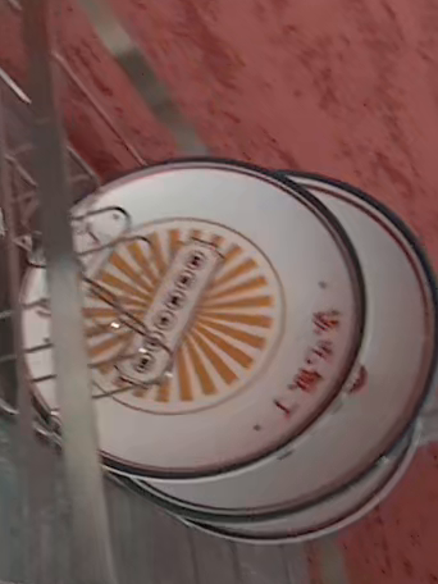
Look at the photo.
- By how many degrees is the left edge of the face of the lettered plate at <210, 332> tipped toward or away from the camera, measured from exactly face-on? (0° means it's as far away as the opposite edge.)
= Away from the camera by 4°
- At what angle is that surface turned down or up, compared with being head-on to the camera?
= Up by 29°
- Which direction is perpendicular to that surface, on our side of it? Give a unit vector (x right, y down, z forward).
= x=-0.05, y=-0.52, z=-0.85
